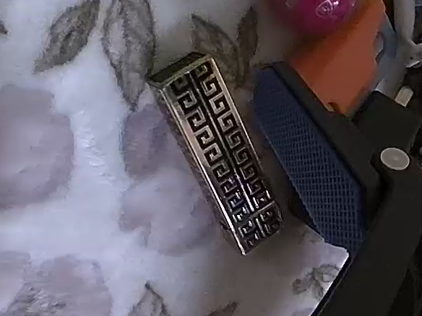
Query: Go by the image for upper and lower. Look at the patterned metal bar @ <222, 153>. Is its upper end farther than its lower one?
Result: no
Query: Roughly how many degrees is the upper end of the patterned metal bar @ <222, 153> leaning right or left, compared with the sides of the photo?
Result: left by 24°
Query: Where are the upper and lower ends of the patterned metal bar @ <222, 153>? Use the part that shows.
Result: <178, 58> and <262, 246>
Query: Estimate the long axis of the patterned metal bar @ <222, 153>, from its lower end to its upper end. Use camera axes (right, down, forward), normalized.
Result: x=-0.38, y=-0.80, z=-0.46
